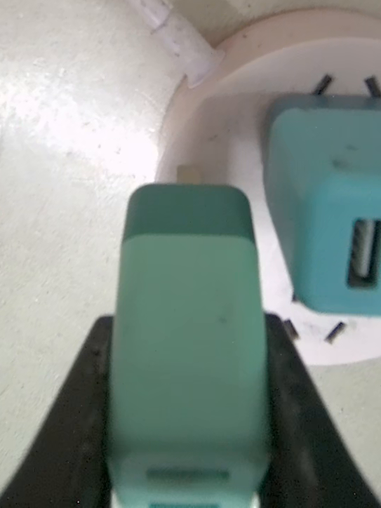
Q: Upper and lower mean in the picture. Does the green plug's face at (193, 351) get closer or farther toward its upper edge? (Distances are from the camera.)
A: Farther
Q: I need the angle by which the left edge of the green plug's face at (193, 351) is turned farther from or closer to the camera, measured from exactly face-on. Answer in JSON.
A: {"direction": "closer", "degrees": 2}
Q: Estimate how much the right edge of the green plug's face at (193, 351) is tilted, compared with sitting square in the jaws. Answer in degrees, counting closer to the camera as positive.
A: -1
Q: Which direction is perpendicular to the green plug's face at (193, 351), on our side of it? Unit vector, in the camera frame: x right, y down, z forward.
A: [0.03, -0.41, -0.91]
